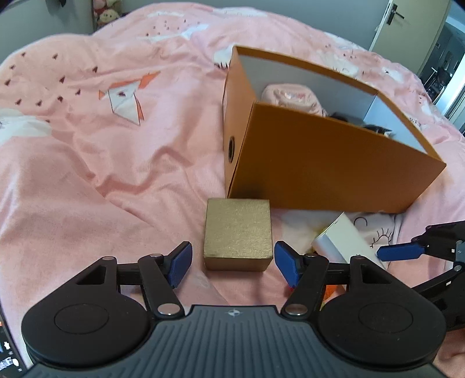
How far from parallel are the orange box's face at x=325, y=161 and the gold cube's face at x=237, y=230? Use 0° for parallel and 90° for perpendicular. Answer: 83°.
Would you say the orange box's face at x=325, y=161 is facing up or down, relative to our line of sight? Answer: Down.
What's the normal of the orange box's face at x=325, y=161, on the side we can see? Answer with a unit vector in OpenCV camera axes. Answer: [0.04, 0.76, -0.65]
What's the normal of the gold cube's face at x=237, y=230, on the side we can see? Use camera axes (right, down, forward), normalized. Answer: [0.05, -0.55, -0.84]
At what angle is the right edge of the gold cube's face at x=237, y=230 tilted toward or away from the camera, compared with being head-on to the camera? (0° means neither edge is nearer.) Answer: Away by 4°.
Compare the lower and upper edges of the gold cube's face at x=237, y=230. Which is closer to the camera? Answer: Lower.
